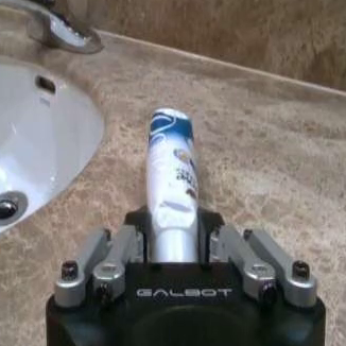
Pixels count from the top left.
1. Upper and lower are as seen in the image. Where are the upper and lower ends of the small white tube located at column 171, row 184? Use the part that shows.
column 168, row 107 and column 175, row 263
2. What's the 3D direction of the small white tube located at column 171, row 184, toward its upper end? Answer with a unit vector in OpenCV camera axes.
[-0.04, -0.57, 0.82]
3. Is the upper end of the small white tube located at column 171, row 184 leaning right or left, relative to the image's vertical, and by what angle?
3° left.
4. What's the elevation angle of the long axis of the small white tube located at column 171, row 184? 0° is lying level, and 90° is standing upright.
55°.
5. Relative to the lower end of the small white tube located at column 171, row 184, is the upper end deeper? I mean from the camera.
Yes.
